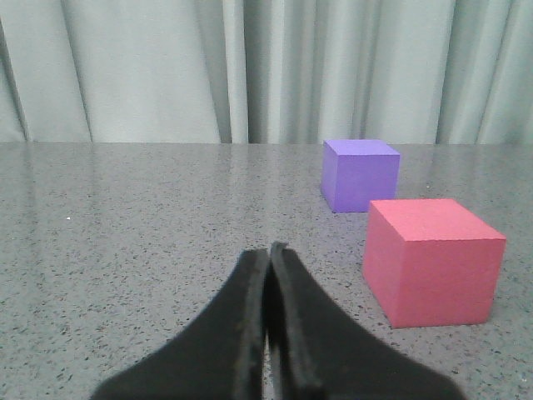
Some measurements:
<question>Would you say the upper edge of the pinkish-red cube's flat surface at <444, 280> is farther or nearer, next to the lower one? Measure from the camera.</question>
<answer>Nearer</answer>
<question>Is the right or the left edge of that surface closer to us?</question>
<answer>The left edge</answer>
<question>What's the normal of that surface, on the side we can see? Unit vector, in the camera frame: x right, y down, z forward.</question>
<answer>[0.07, 0.38, -0.92]</answer>
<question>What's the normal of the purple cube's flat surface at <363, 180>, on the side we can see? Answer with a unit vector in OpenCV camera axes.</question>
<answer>[0.06, 0.39, -0.92]</answer>
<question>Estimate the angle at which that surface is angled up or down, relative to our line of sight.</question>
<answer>21 degrees down</answer>
